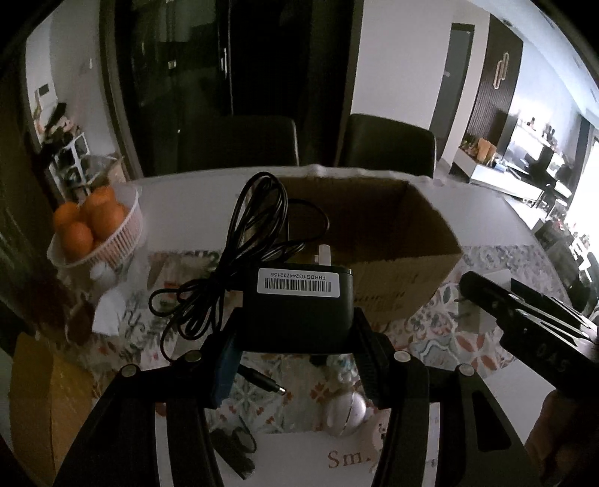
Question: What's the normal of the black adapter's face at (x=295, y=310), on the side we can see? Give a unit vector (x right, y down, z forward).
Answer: [0.10, -0.26, -0.96]

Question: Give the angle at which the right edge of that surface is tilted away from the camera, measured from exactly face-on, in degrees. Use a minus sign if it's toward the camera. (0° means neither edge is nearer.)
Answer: 5

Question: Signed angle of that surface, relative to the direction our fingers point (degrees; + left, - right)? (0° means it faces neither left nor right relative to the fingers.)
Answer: -5

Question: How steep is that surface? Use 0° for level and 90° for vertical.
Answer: 28°

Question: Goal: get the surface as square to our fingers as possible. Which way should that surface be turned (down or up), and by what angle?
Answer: turn it down by 28°

